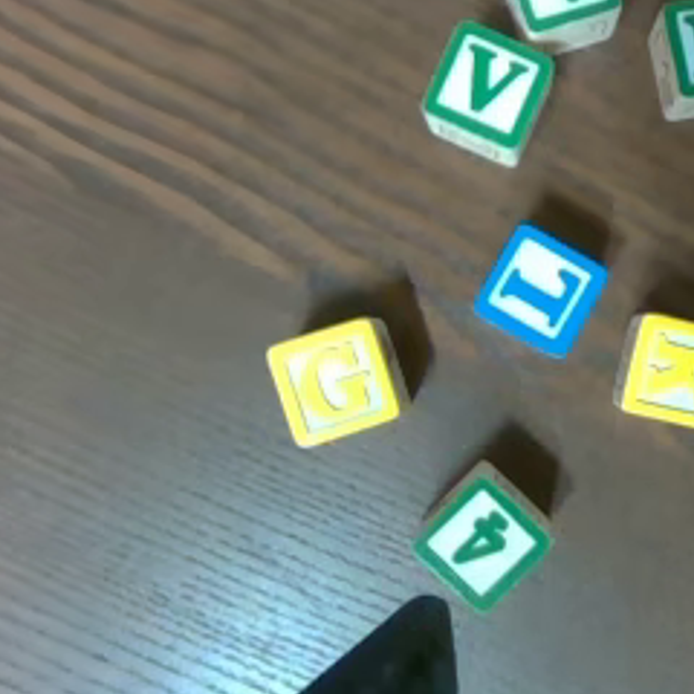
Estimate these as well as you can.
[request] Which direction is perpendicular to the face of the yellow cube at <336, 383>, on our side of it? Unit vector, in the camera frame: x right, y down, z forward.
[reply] x=-0.15, y=0.03, z=-0.99
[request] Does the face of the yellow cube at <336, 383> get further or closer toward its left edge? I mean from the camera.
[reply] further
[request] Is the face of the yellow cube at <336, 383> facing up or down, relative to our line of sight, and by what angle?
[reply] down by 4°
